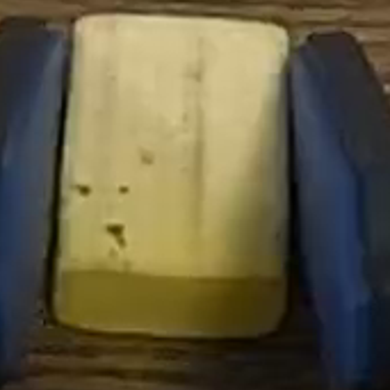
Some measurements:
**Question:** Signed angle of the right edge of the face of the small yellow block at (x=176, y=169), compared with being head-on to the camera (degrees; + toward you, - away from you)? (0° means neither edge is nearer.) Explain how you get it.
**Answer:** Normal (right, down, forward): (0.03, -0.39, -0.92)
Result: -2

